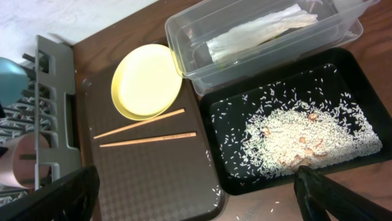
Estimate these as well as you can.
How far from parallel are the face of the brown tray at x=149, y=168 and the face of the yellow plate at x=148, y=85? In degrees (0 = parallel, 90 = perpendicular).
0 deg.
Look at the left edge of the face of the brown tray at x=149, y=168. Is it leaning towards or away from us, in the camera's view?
Away.
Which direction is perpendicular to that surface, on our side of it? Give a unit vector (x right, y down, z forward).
x=-0.31, y=-0.23, z=-0.92
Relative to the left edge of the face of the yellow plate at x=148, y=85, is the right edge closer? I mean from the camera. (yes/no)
Yes.
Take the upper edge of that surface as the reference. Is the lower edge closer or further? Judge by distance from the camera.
Closer.
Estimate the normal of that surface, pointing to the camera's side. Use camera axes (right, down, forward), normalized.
x=-0.30, y=-0.23, z=-0.93
